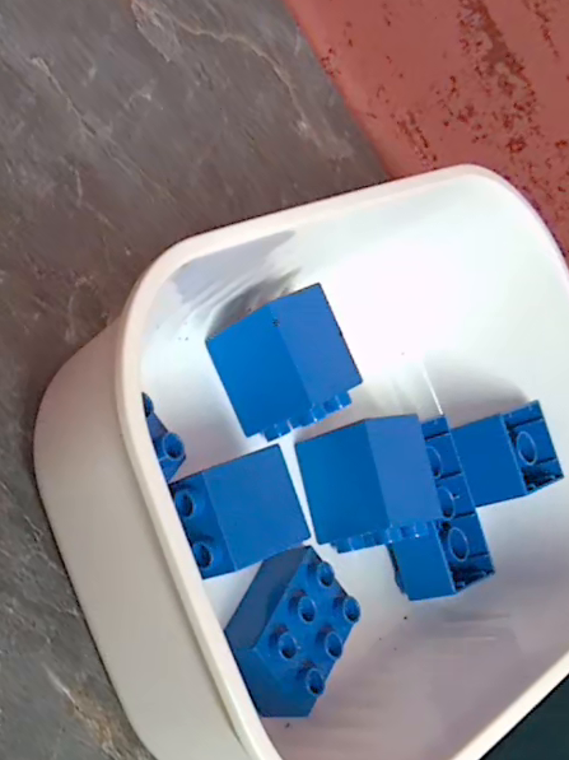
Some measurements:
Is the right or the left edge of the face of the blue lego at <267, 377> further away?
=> Left
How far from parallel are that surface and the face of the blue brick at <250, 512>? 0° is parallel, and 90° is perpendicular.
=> 86 degrees
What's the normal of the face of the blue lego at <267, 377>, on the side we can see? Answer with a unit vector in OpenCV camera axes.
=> x=-0.51, y=0.27, z=-0.82
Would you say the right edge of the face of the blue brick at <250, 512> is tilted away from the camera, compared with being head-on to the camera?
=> Yes
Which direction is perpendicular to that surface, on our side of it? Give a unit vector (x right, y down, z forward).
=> x=0.71, y=-0.30, z=-0.63
